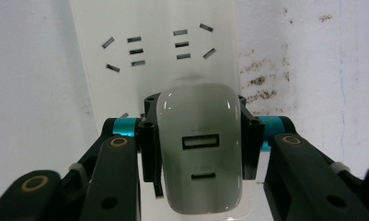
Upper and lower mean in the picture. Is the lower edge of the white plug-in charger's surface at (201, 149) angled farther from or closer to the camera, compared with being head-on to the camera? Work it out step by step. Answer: Normal (right, down, forward): (0.04, 0.14, -0.99)
Result: farther
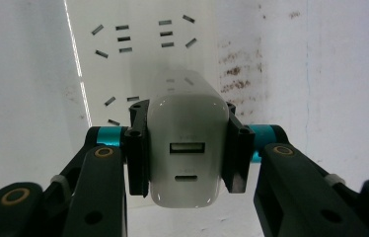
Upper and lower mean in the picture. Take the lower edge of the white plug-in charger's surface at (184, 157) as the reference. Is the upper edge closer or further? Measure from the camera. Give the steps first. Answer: Normal (right, down, forward): (0.13, 0.33, -0.94)
Result: closer
